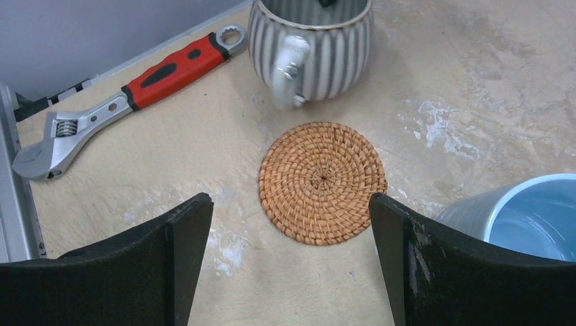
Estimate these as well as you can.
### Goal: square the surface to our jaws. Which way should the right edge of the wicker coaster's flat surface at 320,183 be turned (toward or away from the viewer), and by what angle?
Turn it 6° away from the viewer.

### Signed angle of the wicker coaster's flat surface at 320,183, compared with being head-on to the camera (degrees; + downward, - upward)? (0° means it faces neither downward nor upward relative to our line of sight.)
-15

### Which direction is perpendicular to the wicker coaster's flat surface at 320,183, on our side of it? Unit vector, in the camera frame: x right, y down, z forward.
(-0.12, -0.33, -0.94)

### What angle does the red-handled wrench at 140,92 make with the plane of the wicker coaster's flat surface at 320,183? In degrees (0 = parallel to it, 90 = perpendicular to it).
0°.

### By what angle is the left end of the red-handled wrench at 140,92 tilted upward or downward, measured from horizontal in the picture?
30° down.

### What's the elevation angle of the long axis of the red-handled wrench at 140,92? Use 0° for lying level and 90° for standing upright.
0°.

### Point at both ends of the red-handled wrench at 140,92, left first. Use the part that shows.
10,167 and 245,32

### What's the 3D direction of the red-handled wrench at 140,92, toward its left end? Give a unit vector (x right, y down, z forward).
(-0.85, 0.53, -0.07)

